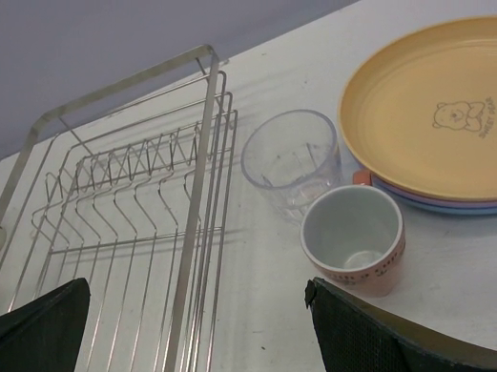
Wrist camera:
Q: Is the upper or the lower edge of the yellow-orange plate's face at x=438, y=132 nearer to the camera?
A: lower
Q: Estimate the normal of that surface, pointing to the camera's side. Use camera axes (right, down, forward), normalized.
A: (-0.25, -0.58, -0.78)
